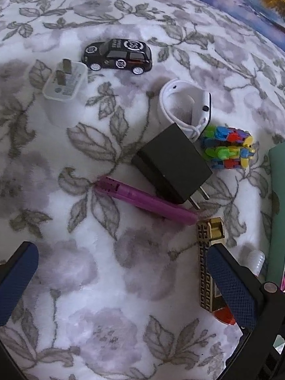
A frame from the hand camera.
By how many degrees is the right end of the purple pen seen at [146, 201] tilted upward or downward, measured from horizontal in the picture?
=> Down by 22 deg.
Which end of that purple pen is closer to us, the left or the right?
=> Left.
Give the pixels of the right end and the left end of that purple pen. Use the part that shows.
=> [196, 221] and [96, 181]
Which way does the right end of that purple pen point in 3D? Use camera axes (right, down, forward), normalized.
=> [0.90, 0.38, 0.22]
